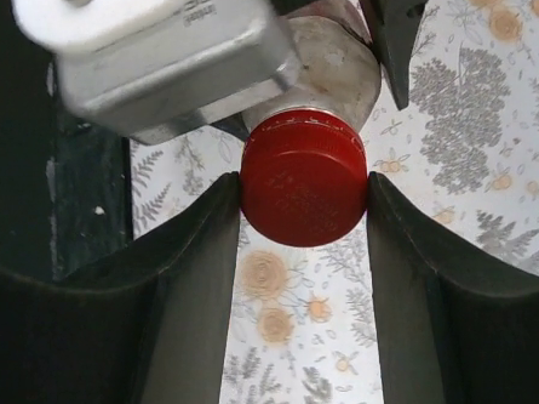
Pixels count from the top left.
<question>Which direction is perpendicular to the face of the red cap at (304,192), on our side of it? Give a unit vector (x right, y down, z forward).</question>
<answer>(-0.08, 0.54, -0.84)</answer>
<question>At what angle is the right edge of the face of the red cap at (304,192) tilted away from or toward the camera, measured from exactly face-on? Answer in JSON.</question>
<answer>{"direction": "toward", "degrees": 1}</answer>
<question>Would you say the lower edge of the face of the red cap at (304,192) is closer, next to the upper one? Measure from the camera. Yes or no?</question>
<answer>No.</answer>
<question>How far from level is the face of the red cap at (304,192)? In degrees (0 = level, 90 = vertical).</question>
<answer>33°.</answer>
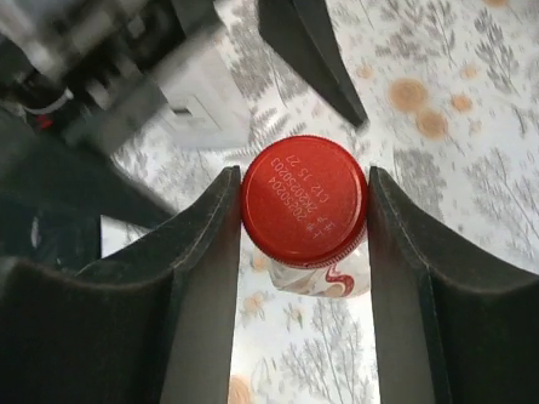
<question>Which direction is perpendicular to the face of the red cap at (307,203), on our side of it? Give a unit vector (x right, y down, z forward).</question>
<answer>(-0.18, -0.21, -0.96)</answer>
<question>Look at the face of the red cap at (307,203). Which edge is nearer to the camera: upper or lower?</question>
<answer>The lower edge.</answer>
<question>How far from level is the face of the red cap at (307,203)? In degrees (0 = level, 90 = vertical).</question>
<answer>5°.</answer>
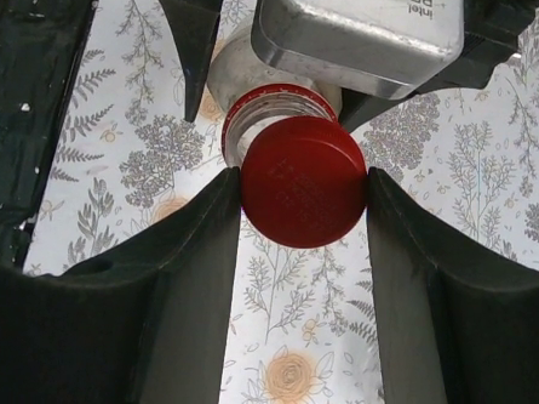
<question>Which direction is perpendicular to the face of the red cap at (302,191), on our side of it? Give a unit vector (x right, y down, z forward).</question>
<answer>(-0.06, 0.45, -0.89)</answer>
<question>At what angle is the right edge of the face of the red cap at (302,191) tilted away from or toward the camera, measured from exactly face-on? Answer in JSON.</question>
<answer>{"direction": "none", "degrees": 0}</answer>
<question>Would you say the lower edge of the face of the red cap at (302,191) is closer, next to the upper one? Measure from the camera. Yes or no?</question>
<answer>No.</answer>
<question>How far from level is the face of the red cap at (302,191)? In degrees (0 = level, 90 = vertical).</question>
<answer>28°.</answer>
